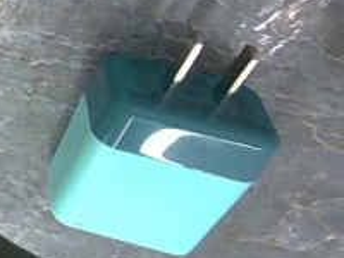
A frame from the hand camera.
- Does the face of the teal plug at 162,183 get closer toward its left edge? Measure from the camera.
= yep
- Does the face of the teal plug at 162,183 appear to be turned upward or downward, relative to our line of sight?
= downward
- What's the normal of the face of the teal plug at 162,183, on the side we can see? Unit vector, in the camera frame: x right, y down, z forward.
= x=0.19, y=0.62, z=-0.76
